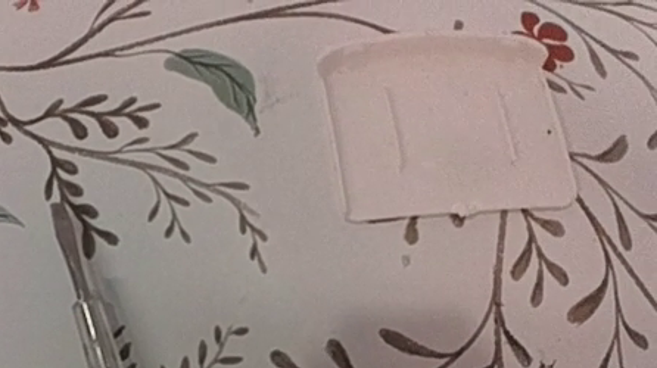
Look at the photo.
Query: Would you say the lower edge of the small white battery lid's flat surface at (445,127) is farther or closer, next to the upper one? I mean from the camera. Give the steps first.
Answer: Normal (right, down, forward): [-0.02, -0.33, -0.94]
Result: Closer.
